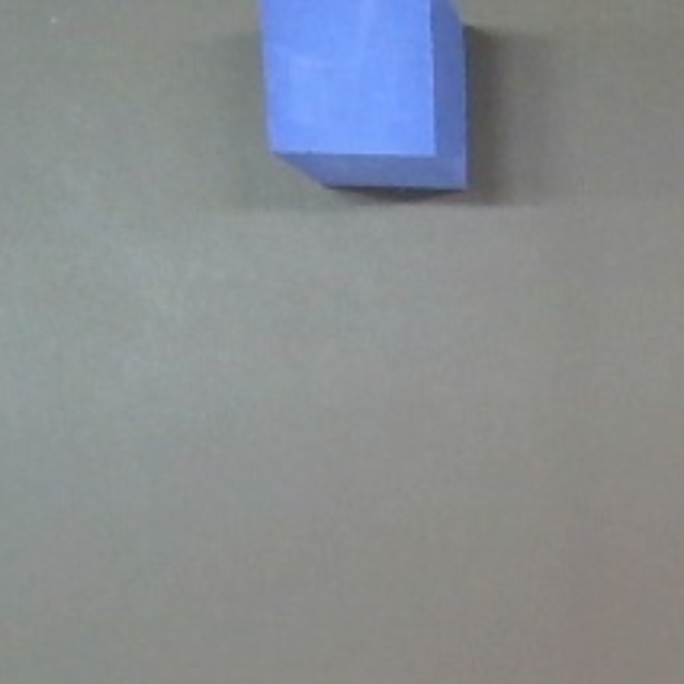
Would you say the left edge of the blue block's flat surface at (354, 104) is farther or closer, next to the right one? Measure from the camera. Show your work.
Normal (right, down, forward): (-0.24, -0.05, -0.97)
Result: Farther
